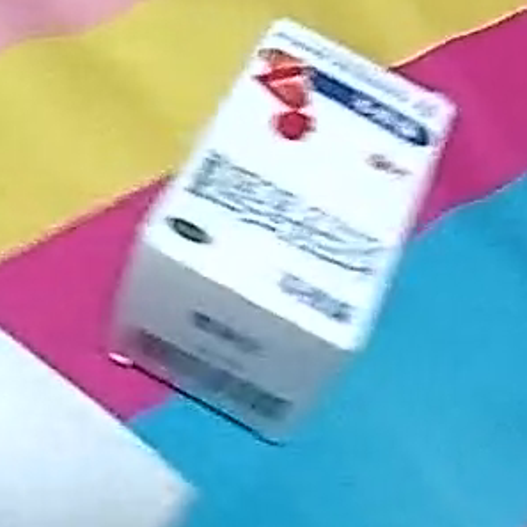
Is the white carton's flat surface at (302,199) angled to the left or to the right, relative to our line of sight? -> right
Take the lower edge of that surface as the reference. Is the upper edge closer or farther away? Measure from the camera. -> farther away
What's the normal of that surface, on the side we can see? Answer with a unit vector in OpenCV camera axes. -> x=0.30, y=-0.53, z=-0.79
